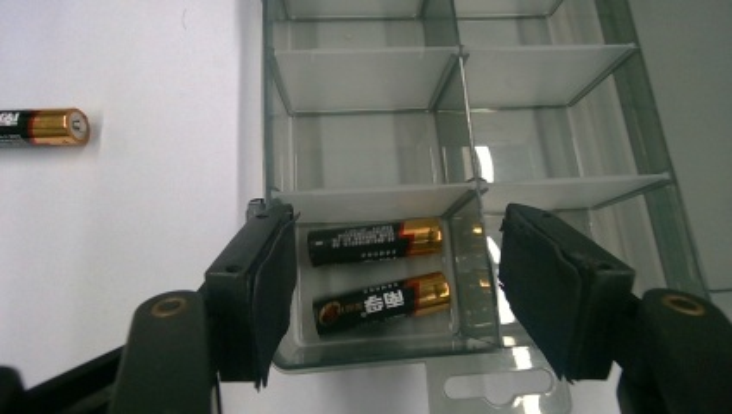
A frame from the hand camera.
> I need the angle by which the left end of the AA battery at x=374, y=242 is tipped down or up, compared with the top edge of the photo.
7° down
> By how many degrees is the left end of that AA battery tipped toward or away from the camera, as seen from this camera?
4° toward the camera
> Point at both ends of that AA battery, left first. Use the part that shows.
x=309, y=250 and x=440, y=233
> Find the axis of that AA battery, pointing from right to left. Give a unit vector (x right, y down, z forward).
[-0.99, 0.12, -0.05]
